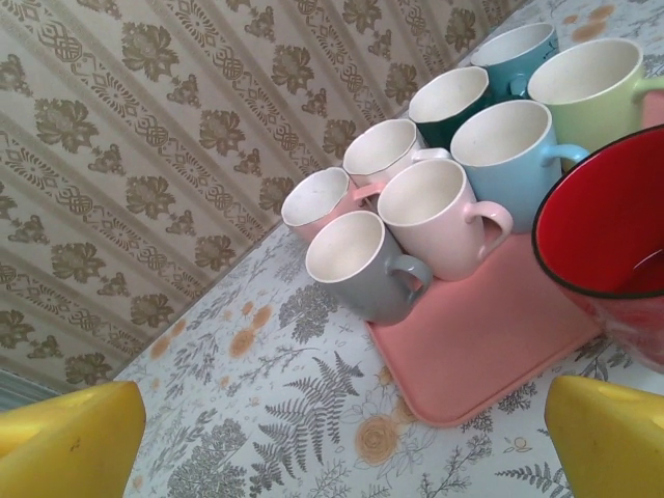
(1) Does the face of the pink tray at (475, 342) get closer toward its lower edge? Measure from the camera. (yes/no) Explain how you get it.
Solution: Normal (right, down, forward): (-0.52, -0.60, -0.60)
Result: yes
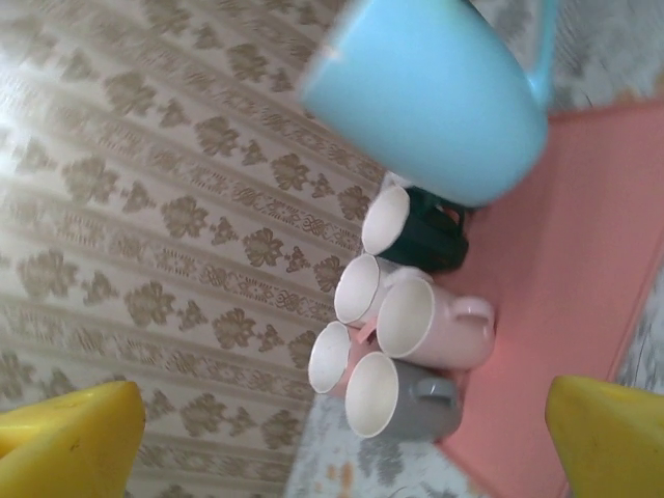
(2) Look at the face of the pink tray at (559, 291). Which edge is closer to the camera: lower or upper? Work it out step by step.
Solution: Normal (right, down, forward): (-0.83, -0.35, -0.43)
Result: lower
